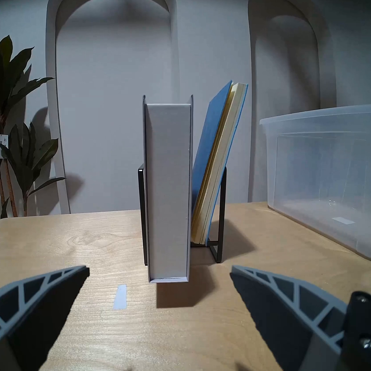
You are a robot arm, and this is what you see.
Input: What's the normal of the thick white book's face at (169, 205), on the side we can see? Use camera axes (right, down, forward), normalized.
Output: x=0.13, y=0.16, z=-0.98
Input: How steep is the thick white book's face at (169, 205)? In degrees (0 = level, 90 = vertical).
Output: 89°
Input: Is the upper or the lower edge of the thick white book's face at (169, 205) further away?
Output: lower
